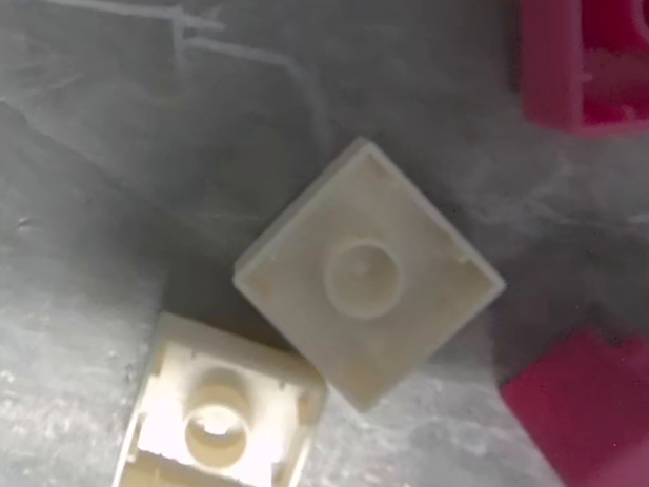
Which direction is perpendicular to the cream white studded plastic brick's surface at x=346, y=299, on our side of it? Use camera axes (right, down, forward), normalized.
[0.09, 0.09, -0.99]
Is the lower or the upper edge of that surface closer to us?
Upper
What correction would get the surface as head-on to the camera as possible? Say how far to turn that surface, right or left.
Turn it 7 deg left
